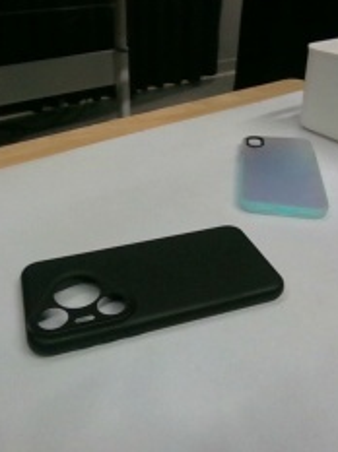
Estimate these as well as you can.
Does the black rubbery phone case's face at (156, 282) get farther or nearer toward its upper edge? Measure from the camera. Farther.
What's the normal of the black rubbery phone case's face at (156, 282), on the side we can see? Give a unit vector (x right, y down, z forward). (0.03, -0.82, -0.58)
